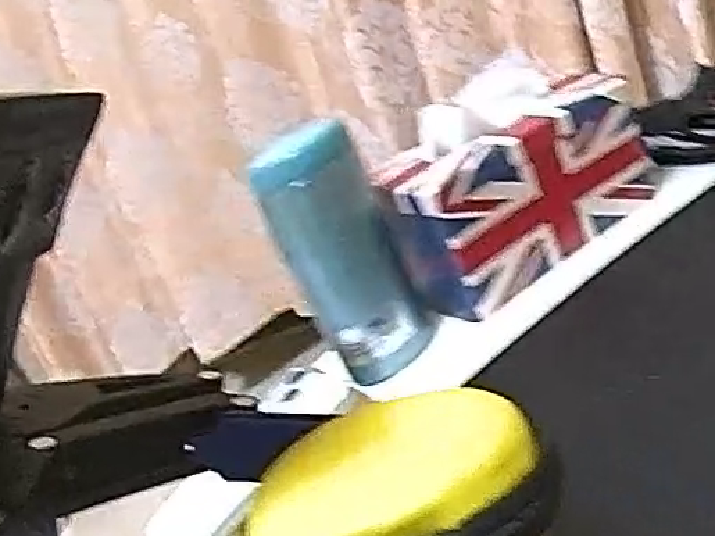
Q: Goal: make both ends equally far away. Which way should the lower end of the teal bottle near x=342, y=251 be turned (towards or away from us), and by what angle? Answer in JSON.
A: {"turn": "towards", "degrees": 17}
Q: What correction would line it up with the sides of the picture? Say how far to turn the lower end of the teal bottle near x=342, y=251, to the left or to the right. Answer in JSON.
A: {"turn": "left", "degrees": 23}
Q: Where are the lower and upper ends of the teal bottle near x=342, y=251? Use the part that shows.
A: x=399, y=373 and x=293, y=128
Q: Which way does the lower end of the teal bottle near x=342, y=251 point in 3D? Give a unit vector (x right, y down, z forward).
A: [0.43, 0.85, 0.31]
